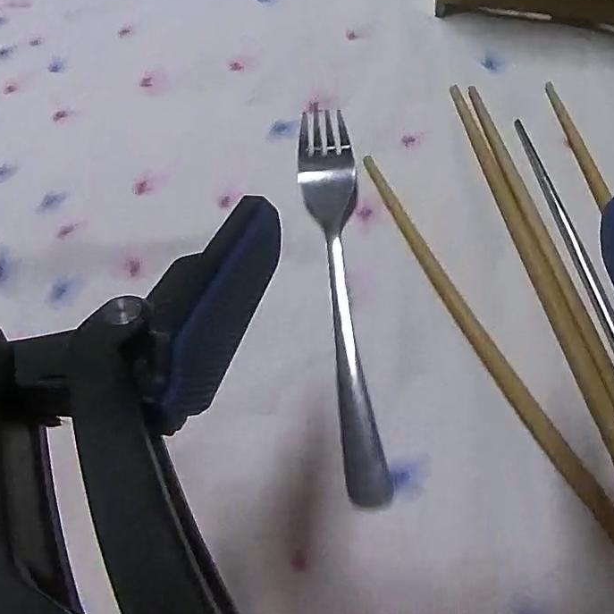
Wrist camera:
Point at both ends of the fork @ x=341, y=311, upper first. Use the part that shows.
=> x=321, y=111 and x=373, y=507
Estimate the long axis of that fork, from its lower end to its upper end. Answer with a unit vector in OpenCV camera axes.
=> (-0.07, -0.94, 0.33)
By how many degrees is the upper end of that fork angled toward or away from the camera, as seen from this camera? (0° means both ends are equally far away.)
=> 22 deg away from the camera
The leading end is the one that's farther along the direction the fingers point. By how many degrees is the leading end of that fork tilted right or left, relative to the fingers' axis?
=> 12 deg left
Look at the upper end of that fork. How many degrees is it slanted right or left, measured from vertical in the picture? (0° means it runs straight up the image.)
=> 7 deg left
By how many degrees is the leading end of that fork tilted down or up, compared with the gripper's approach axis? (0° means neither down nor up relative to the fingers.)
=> 31 deg up
